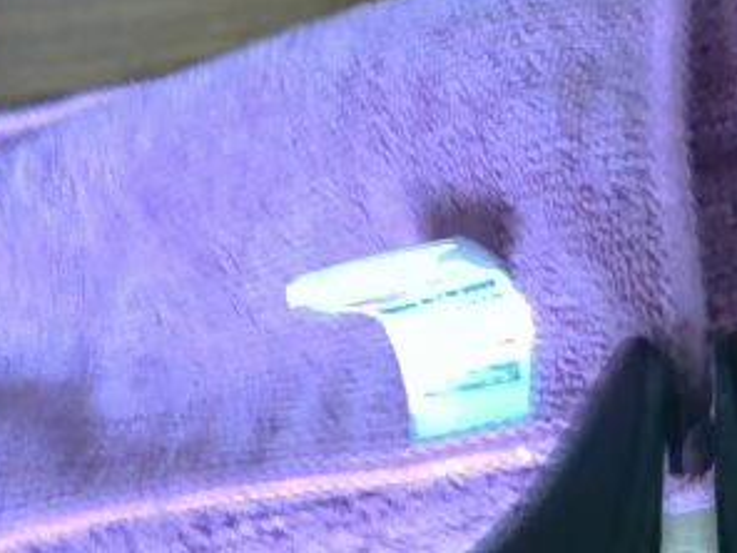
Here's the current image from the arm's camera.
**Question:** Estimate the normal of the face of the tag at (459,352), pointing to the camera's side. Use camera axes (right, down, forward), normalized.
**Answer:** (-0.69, 0.19, -0.70)

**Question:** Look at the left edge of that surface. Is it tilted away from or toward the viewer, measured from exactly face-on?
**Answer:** away

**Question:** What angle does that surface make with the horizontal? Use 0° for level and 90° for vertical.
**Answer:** 16 degrees

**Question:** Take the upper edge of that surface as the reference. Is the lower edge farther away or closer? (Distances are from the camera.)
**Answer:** farther away

